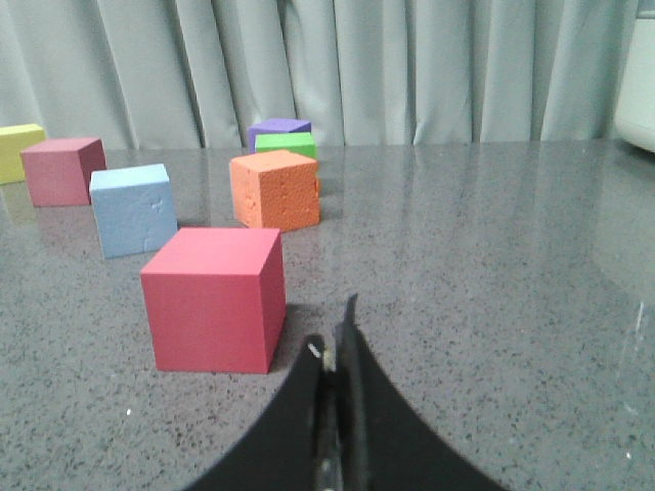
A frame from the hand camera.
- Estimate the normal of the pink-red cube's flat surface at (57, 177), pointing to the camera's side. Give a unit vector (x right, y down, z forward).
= [0.02, 0.41, -0.91]
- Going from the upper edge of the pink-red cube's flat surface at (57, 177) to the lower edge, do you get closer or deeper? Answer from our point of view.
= deeper
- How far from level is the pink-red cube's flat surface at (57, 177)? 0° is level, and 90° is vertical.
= 90°
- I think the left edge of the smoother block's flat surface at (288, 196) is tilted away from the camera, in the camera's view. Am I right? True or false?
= false
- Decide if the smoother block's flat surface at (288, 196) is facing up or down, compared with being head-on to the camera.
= down
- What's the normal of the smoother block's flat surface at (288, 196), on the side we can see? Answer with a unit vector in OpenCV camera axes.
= [0.52, 0.34, -0.78]
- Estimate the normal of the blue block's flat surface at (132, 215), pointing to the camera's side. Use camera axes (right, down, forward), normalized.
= [0.37, 0.36, -0.85]
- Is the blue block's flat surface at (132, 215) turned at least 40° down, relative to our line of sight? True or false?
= false
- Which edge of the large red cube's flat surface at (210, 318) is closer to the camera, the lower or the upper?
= upper
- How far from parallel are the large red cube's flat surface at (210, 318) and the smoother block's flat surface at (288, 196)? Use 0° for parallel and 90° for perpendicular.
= 36°
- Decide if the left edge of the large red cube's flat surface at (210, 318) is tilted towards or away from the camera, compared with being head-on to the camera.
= away
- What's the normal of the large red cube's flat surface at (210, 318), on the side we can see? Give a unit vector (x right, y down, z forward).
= [-0.08, 0.39, -0.92]
